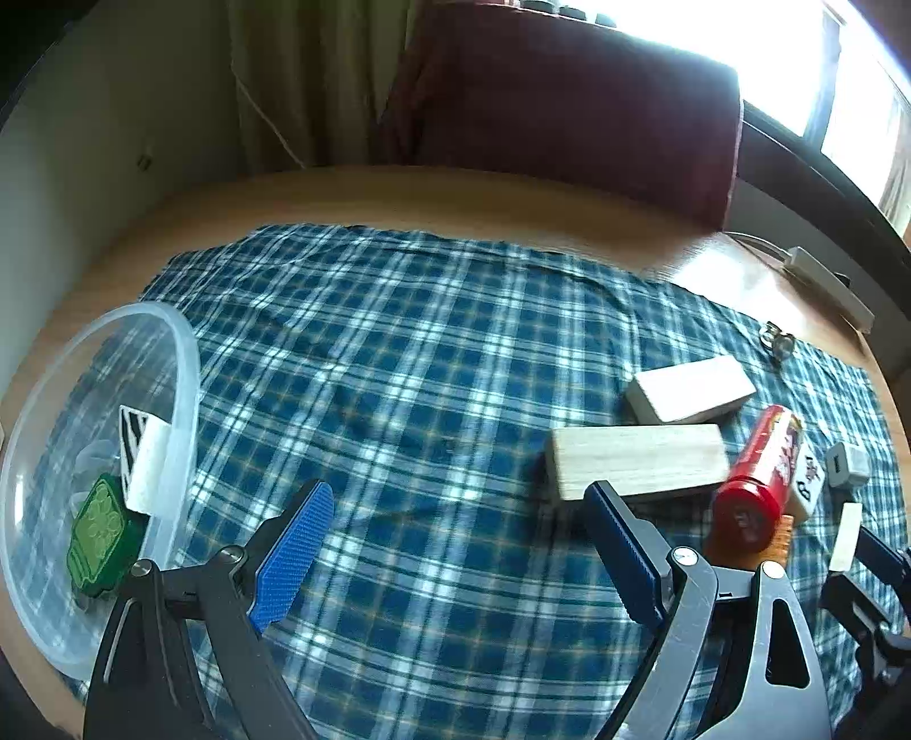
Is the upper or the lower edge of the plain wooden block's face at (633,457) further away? The upper edge.
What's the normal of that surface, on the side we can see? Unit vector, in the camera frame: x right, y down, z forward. (0.05, -0.61, -0.79)
